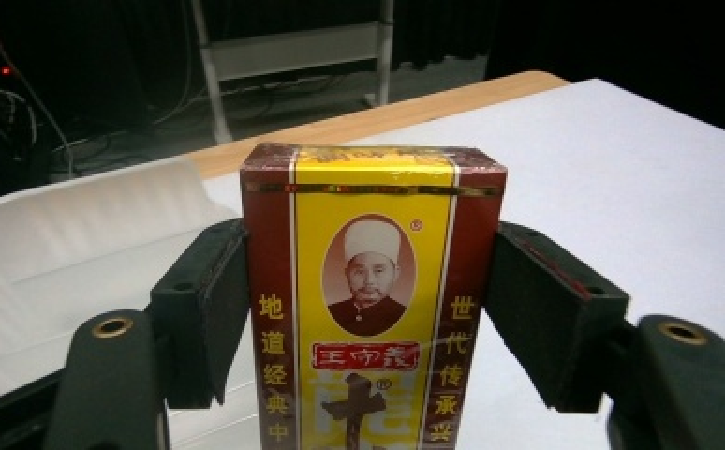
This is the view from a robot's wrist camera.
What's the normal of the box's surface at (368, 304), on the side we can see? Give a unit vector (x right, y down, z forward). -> (0.07, 0.34, -0.94)
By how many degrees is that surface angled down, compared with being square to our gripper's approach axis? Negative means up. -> 2
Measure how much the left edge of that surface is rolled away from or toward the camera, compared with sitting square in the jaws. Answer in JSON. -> {"direction": "none", "degrees": 0}
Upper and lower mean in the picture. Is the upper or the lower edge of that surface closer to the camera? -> upper
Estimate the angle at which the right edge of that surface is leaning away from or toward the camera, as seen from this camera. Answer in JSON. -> {"direction": "away", "degrees": 6}
